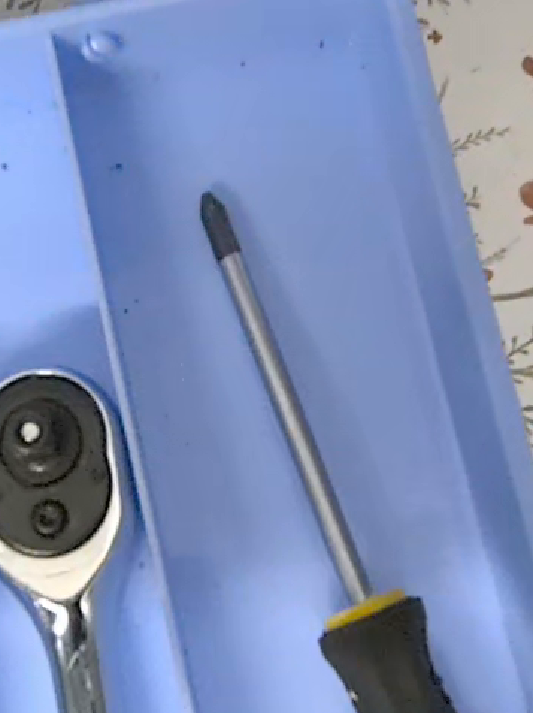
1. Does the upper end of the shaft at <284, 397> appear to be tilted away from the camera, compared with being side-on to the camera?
yes
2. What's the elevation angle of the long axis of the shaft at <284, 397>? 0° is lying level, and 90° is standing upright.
3°
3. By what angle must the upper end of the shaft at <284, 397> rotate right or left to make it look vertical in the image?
turn it 21° right
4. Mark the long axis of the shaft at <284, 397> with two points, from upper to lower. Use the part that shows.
<205, 193> and <361, 600>
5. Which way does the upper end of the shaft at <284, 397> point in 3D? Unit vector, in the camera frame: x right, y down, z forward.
[-0.37, -0.90, 0.25]
